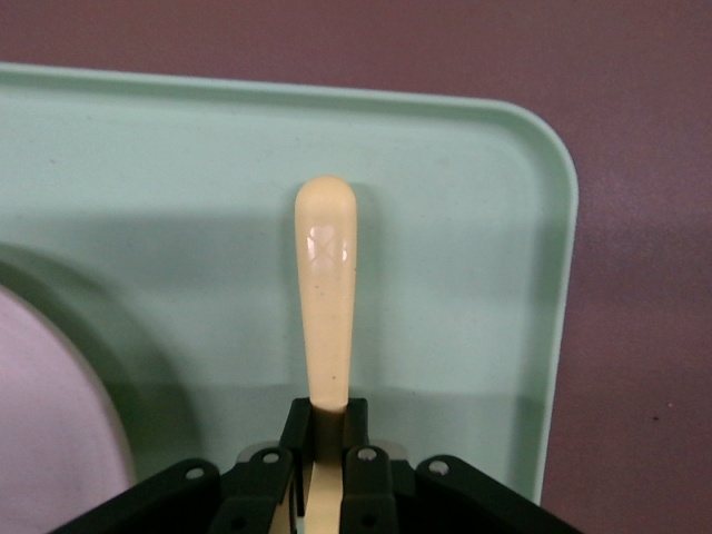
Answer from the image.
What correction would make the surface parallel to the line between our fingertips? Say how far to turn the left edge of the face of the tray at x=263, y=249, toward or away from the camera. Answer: Turn it toward the camera by 2 degrees.
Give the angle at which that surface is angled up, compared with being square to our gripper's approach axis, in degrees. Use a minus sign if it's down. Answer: 2
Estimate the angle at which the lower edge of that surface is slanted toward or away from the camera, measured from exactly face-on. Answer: Away by 2 degrees.
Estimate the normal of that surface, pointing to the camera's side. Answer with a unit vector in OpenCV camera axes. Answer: (-0.03, 0.08, -1.00)
